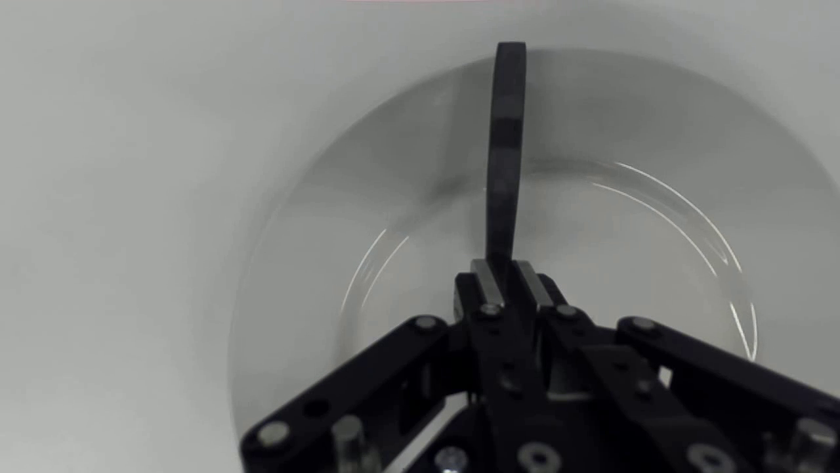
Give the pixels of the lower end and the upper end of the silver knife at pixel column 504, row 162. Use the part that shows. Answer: column 497, row 273 and column 513, row 42
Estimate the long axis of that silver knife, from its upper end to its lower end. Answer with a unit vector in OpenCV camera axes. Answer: [-0.02, 0.97, 0.25]
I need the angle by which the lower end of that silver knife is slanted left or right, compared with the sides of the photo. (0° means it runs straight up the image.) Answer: Left by 4°.
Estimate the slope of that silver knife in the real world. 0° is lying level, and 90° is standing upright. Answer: 10°.
